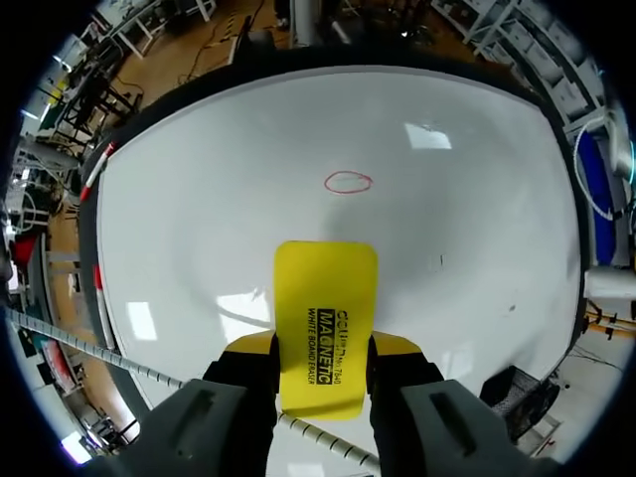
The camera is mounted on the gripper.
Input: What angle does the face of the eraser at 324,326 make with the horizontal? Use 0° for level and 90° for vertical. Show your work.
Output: Normal (right, down, forward): [-0.01, -0.11, -0.99]
Up: [-0.03, -0.05, -1.00]
Result: 3°
